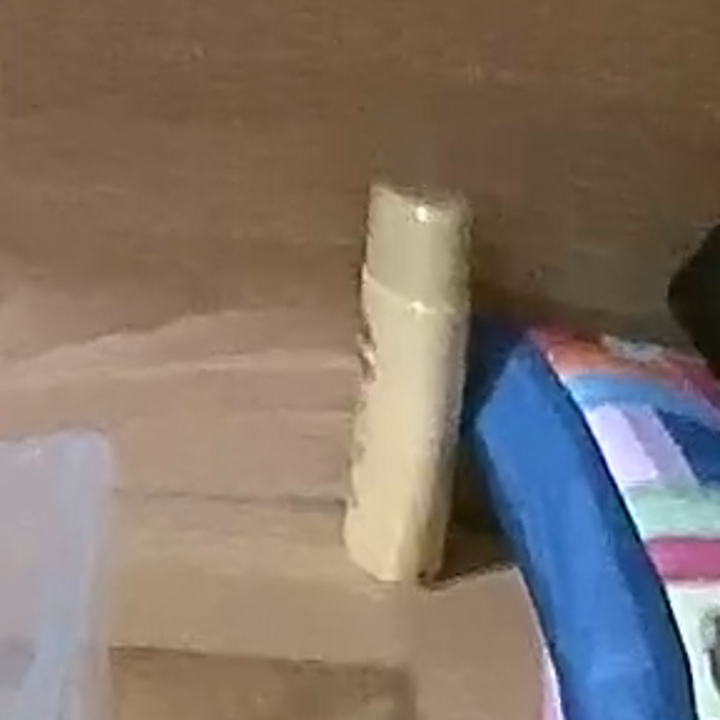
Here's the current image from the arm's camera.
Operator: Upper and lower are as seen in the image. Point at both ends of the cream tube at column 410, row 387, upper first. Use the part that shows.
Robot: column 420, row 189 and column 391, row 585
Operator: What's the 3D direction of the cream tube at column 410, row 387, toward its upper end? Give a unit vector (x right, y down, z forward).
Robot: (0.08, -0.92, -0.38)
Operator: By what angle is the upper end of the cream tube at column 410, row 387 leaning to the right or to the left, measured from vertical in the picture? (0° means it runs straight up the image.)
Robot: 4 degrees to the right
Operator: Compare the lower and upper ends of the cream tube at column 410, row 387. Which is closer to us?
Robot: the upper end
